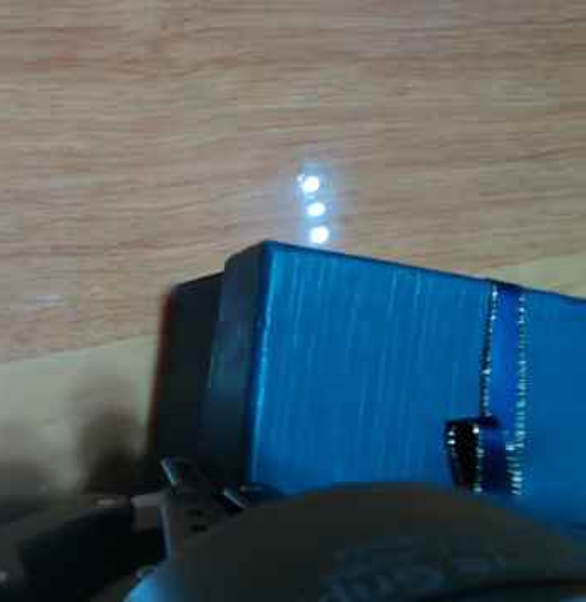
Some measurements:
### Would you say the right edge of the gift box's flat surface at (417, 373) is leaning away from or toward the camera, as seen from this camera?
Away.

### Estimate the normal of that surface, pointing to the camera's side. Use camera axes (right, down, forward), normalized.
[0.47, -0.13, -0.87]

